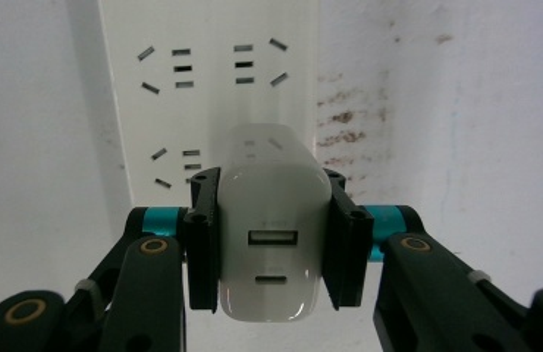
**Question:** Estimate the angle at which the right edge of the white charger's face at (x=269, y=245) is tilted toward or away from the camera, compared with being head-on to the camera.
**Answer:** Away by 7 deg

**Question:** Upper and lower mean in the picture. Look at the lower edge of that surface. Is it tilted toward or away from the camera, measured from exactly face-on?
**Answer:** Away

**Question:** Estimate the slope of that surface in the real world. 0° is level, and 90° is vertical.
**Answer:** 1 deg

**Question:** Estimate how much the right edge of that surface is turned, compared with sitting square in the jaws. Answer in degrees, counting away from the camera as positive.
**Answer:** 0

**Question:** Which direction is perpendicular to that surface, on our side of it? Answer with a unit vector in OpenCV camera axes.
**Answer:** [0.13, 0.30, -0.95]

